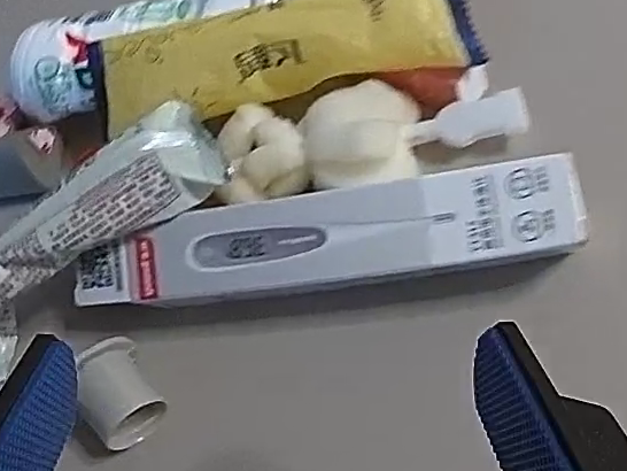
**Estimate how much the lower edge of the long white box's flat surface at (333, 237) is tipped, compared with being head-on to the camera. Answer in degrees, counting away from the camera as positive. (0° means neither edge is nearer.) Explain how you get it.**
Normal (right, down, forward): (-0.26, -0.07, -0.96)
Result: -4

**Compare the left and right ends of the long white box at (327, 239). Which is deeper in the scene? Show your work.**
Ends: left (71, 275); right (582, 194)
Axis, right to left (right, down, forward): (-0.96, 0.15, 0.25)
Result: the left end

